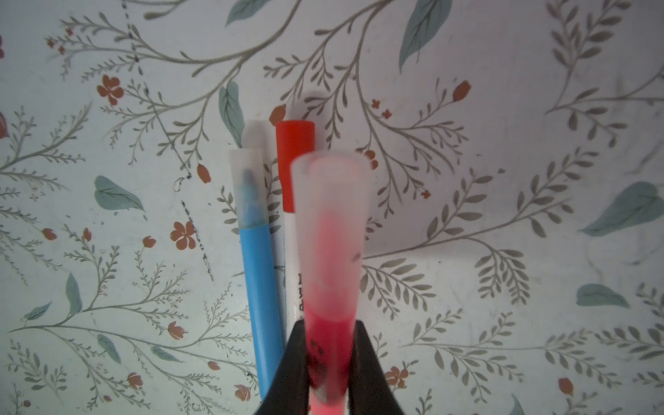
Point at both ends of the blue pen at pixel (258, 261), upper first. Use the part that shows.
(244, 148) and (274, 394)

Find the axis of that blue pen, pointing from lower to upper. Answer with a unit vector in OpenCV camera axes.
[-0.08, -0.98, -0.16]

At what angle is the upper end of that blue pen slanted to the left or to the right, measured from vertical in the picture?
7° to the left

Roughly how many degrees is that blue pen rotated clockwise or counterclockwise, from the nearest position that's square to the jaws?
5° counterclockwise

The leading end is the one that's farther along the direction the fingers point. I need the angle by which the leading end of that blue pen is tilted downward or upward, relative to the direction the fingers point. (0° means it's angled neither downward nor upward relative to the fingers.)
71° upward

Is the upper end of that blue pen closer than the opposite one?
yes

